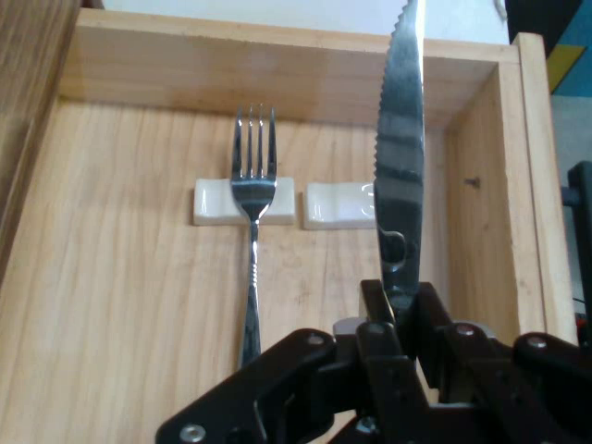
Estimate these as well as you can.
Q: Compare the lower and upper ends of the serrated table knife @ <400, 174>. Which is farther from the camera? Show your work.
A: Ends: upper <404, 0>; lower <398, 337>
Axis, lower to upper (right, down, forward): [-0.04, -0.96, -0.28]
Result: lower
